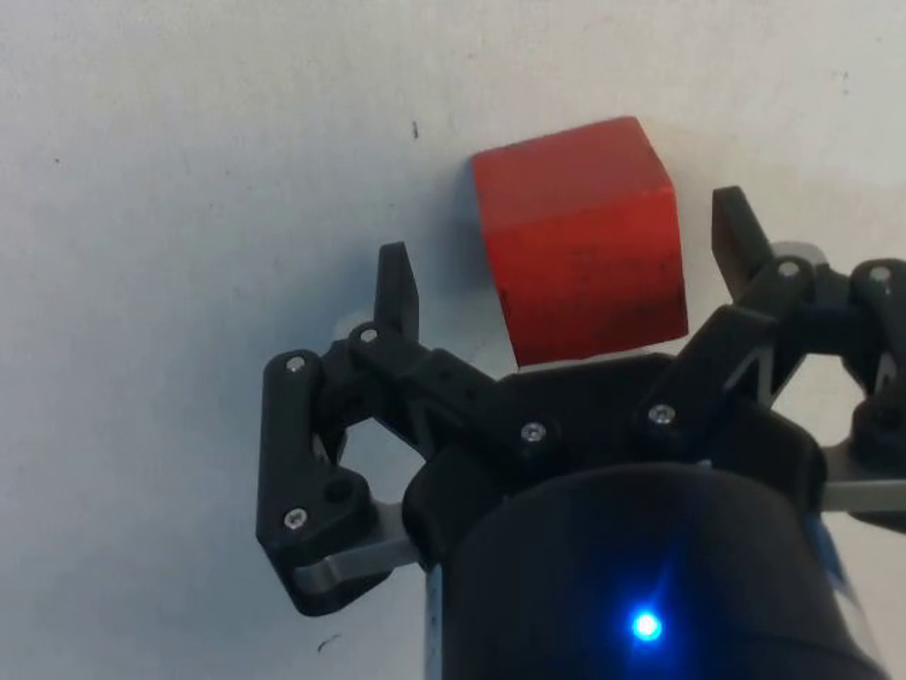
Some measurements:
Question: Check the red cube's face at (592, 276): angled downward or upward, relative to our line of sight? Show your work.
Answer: Normal (right, down, forward): [0.04, 0.59, -0.81]
Result: Down

